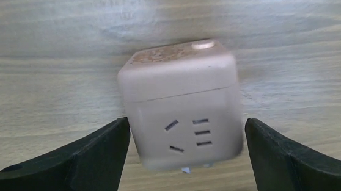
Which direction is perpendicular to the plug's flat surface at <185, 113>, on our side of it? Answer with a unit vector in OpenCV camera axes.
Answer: x=-0.04, y=0.33, z=-0.94
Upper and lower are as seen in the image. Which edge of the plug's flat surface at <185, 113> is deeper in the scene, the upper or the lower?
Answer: Lower.
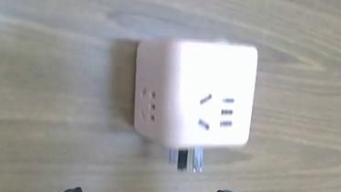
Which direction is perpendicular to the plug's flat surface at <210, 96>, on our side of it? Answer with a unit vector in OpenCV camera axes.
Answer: x=0.40, y=0.09, z=-0.91
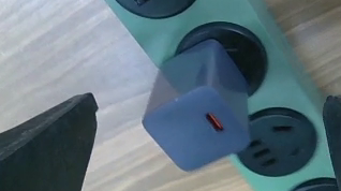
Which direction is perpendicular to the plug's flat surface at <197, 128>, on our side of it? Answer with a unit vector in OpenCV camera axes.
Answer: x=-0.10, y=0.55, z=-0.83
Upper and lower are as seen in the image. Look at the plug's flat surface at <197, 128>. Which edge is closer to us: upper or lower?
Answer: Upper.
